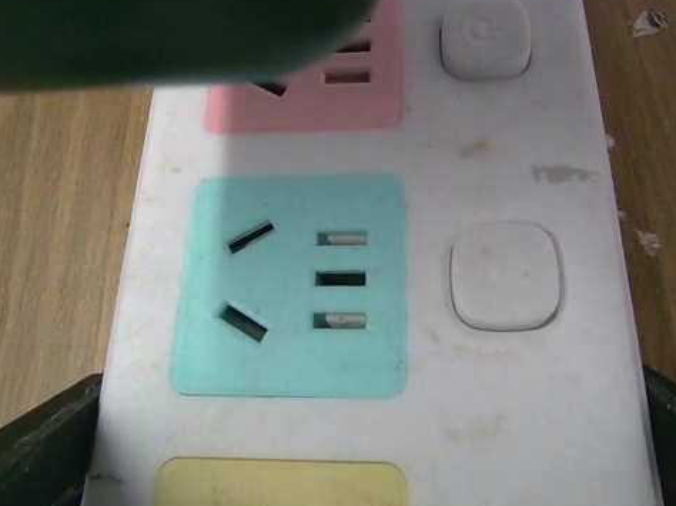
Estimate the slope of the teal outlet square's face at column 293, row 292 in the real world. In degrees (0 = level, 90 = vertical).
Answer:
1 degree.
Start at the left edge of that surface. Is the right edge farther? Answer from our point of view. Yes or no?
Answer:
No.
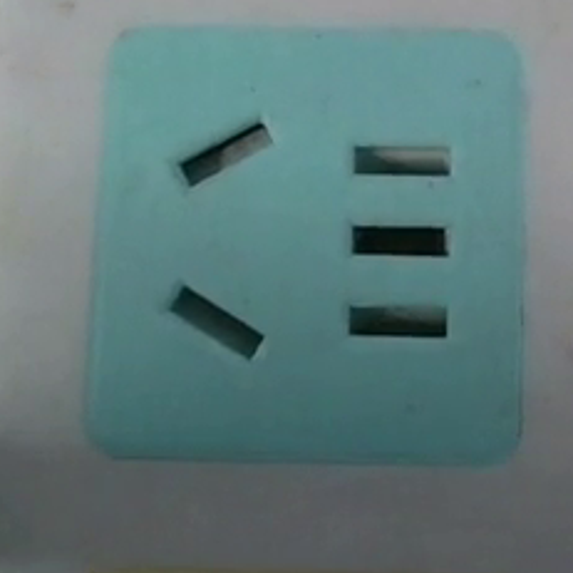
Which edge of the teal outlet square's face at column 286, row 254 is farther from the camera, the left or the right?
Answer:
Left.
